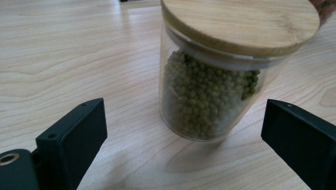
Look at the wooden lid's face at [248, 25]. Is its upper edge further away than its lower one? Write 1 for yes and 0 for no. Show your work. Normal (right, down, forward): x=0.06, y=-0.57, z=-0.82
Result: 1
